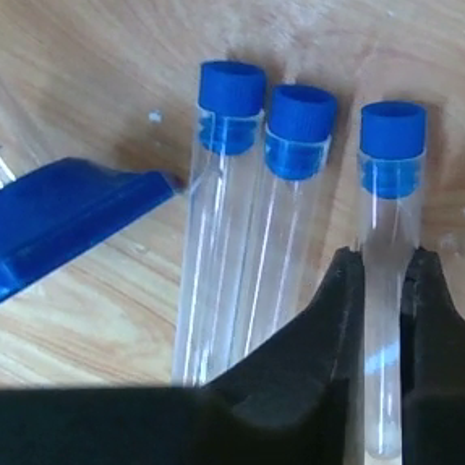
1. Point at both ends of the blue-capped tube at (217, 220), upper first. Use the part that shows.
(234, 61) and (201, 385)
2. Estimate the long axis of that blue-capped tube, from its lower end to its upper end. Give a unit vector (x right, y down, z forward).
[0.08, -0.81, -0.58]
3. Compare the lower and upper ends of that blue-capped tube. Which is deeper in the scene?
The lower end.
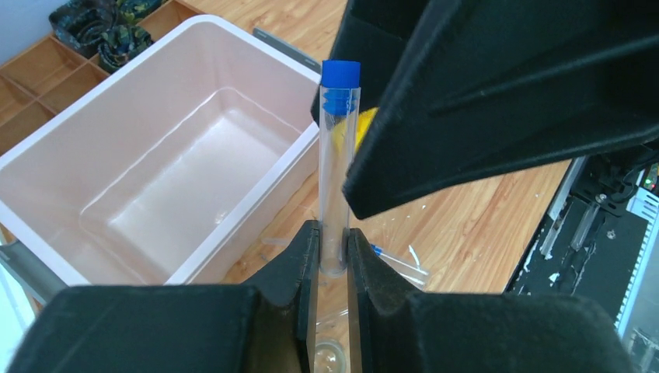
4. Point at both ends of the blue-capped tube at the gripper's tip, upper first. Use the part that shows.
(341, 61) and (331, 276)
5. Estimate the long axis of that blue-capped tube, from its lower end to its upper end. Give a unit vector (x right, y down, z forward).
[0.04, -0.93, -0.35]
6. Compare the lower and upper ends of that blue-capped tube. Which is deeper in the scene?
The lower end.
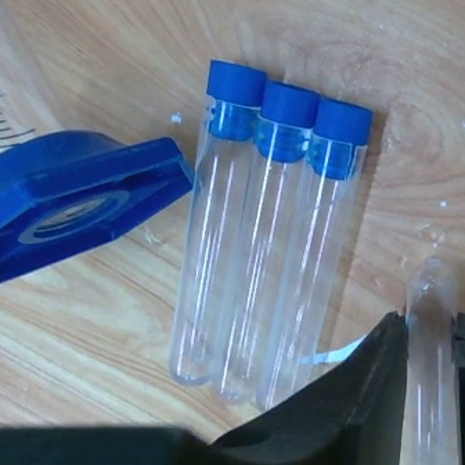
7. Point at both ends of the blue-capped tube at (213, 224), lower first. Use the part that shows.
(186, 384) and (241, 66)
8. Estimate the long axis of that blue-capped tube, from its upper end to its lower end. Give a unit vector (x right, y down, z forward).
[-0.16, 0.88, 0.45]
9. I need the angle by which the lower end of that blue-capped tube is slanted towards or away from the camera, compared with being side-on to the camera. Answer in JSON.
{"direction": "away", "degrees": 28}
